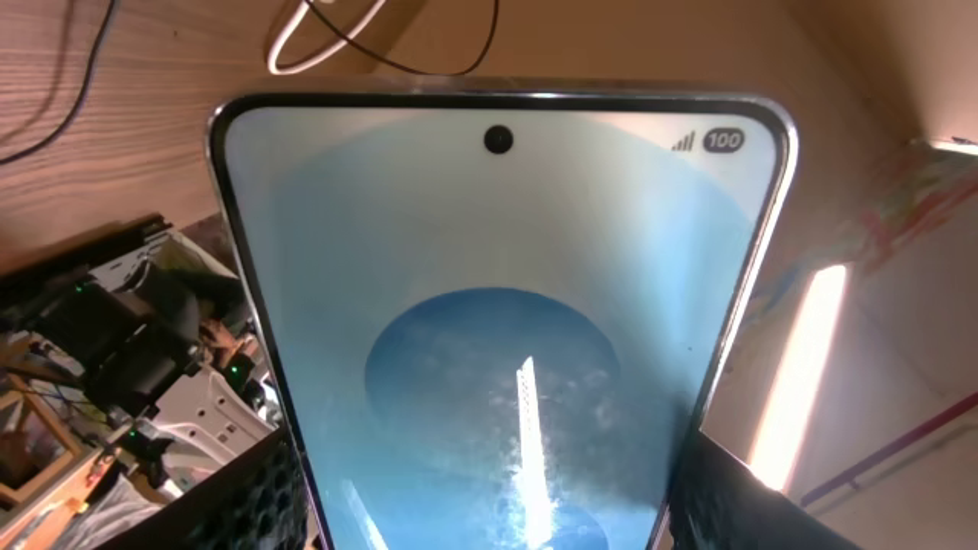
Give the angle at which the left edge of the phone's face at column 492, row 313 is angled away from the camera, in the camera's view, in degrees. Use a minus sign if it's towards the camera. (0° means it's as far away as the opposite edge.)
2
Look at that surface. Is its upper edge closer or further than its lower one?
closer
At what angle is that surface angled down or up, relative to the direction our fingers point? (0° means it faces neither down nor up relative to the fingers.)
1 deg down
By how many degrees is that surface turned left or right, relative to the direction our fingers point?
1 deg left
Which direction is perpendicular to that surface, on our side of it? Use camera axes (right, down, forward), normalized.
(-0.03, 0.46, -0.89)
